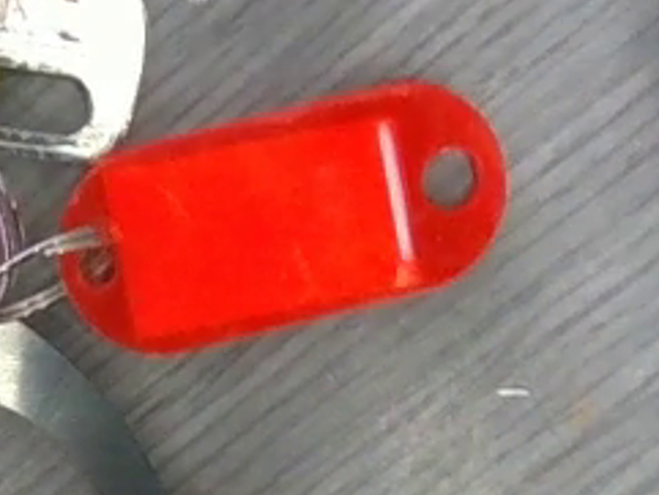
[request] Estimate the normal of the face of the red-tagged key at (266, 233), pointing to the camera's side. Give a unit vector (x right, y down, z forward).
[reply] (0.09, 0.09, -0.99)
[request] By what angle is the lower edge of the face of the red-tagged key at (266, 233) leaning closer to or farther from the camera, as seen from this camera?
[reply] farther by 4 degrees
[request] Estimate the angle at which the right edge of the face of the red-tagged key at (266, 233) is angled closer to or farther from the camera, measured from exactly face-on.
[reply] farther by 2 degrees
